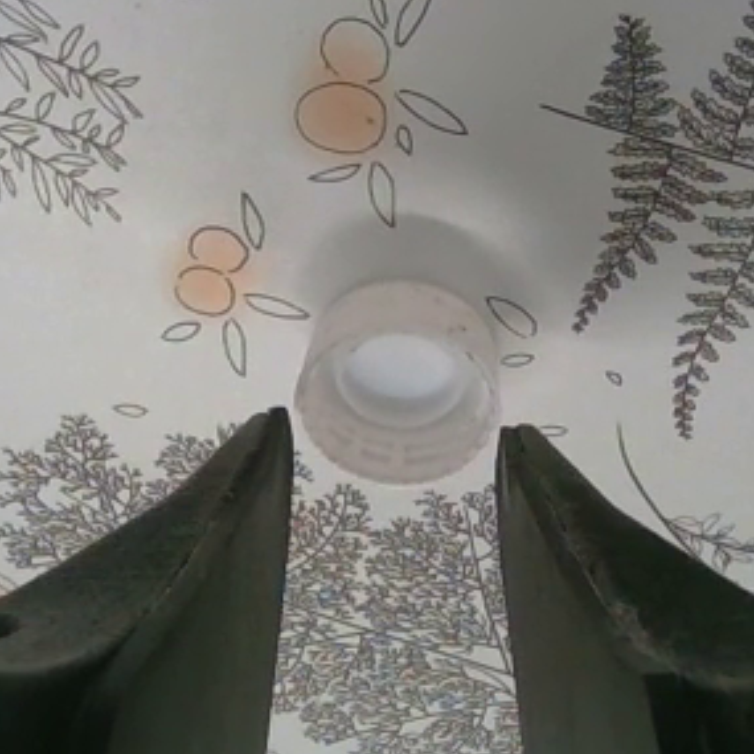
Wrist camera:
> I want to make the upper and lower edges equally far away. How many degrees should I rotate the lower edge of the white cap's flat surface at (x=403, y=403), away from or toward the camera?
Turn it toward the camera by 27°.
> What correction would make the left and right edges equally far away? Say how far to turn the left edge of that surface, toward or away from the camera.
Turn it toward the camera by 5°.
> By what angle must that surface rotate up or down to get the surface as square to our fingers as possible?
Turn it down by 28°.
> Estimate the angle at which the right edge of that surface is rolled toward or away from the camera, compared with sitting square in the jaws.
Toward the camera by 4°.
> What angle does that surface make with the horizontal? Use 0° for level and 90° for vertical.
10°.
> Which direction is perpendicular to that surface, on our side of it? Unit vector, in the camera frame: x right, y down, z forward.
(-0.10, 0.43, -0.90)
